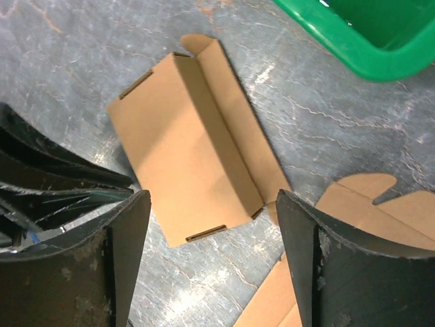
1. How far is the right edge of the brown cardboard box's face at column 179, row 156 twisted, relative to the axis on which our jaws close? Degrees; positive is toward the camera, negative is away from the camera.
28
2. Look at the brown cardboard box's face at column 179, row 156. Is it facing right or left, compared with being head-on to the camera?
Left
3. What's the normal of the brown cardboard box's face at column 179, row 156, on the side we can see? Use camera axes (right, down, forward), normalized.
(-0.45, 0.20, -0.87)
